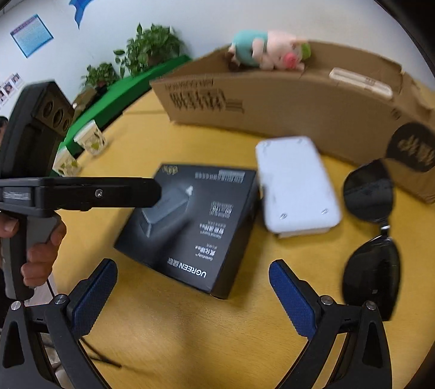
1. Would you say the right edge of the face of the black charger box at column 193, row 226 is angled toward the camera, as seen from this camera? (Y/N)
Y
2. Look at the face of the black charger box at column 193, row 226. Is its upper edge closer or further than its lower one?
further
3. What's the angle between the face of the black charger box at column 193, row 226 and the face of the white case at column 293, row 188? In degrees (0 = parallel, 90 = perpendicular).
3 deg
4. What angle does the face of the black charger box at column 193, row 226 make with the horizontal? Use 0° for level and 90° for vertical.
2 deg
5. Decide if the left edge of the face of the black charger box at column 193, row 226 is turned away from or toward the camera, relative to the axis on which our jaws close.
away
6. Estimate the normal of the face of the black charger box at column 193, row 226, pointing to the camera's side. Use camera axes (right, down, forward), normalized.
x=-0.28, y=-0.54, z=-0.79
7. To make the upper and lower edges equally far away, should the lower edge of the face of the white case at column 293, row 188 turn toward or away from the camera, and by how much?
turn it 38 deg away from the camera
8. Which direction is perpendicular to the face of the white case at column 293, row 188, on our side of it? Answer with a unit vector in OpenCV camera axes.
x=-0.26, y=-0.59, z=-0.77
